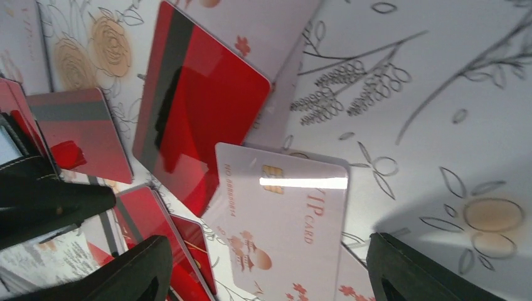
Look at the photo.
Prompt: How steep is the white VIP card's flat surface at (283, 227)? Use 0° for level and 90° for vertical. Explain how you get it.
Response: Normal (right, down, forward): x=-0.48, y=0.37, z=-0.80
Up: x=-0.48, y=0.38, z=-0.79
Result: 0°

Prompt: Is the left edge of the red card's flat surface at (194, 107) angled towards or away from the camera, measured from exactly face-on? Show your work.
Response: Normal (right, down, forward): x=-0.49, y=0.37, z=-0.79
Result: away from the camera

